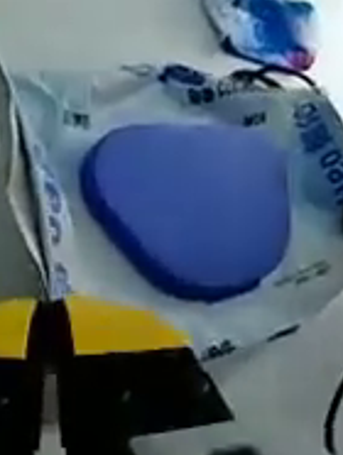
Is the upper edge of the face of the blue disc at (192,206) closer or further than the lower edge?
further
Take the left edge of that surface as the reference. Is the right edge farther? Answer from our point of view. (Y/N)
Y
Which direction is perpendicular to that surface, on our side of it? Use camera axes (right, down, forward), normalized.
(0.56, -0.34, -0.76)
